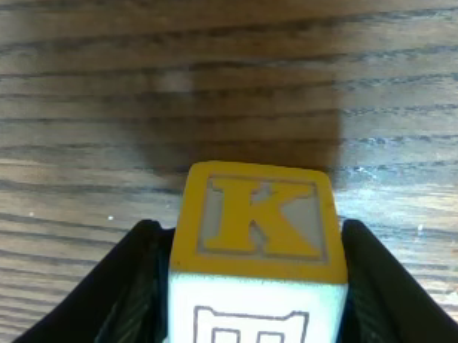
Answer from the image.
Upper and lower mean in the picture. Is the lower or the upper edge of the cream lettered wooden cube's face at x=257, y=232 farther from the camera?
The upper edge
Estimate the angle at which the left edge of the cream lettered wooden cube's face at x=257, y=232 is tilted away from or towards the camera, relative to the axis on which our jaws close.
Towards the camera by 2°
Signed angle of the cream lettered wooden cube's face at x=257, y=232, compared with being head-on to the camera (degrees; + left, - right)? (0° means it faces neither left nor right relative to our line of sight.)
-6
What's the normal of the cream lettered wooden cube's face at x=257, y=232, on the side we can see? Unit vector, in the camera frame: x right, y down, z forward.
(0.04, -0.77, -0.63)
